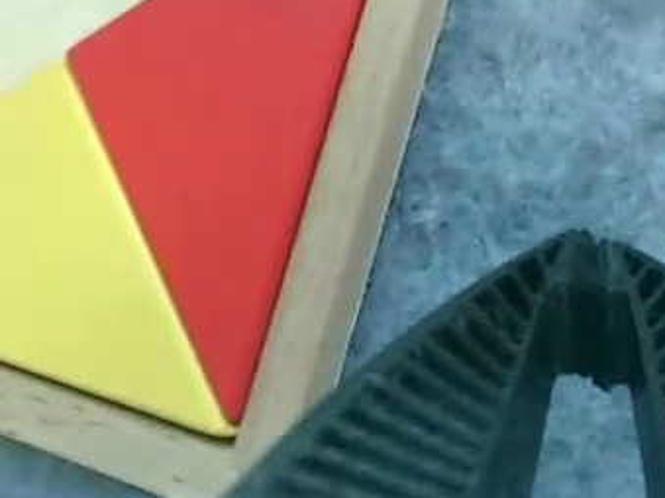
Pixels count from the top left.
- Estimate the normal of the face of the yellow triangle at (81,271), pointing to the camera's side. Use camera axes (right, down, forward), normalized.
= [-0.48, 0.03, -0.87]
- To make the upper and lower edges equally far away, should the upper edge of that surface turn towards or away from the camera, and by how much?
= Turn it 2° away from the camera
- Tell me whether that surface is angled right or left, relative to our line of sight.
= Left
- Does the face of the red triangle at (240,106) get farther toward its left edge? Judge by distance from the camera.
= Yes
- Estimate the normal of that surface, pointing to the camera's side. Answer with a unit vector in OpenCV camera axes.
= [-0.46, 0.02, -0.89]
